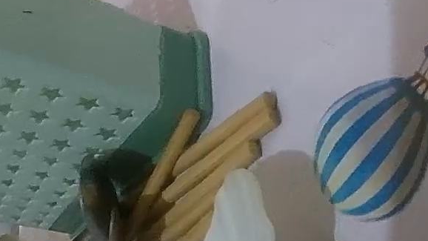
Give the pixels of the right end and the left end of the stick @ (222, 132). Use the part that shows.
(273, 93) and (171, 172)
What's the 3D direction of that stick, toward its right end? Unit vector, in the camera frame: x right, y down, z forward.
[0.58, -0.47, -0.66]
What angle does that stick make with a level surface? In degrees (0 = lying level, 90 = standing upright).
3°
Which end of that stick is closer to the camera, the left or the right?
The right end
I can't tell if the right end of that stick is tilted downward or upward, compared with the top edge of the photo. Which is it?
Upward
